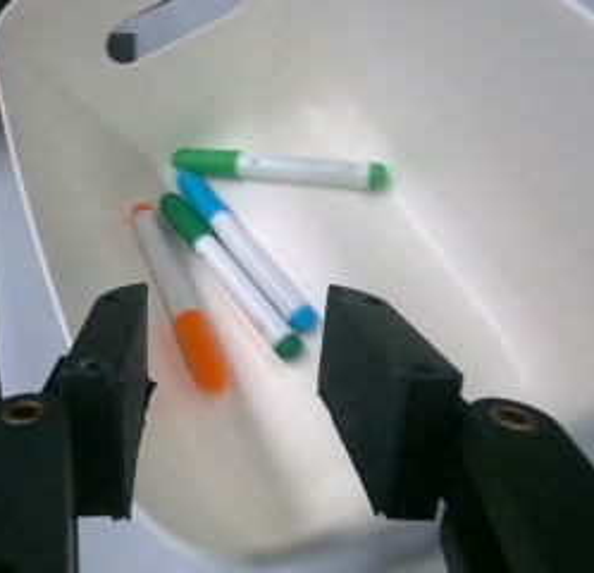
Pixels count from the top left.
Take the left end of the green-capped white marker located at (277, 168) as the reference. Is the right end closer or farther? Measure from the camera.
closer
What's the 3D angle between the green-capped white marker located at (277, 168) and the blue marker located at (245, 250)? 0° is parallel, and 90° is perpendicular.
42°
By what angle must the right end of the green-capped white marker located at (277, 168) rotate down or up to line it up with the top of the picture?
turn it up by 5°
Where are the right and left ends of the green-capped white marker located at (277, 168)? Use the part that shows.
(388, 177) and (172, 159)
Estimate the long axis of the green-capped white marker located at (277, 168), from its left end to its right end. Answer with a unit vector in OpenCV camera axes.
(0.98, 0.16, -0.12)
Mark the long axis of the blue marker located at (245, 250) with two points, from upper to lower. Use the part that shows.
(180, 172) and (311, 328)
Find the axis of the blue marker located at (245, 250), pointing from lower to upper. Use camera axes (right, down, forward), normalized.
(-0.60, -0.71, 0.37)
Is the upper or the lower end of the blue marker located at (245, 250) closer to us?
the lower end
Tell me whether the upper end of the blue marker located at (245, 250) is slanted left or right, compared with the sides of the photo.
left
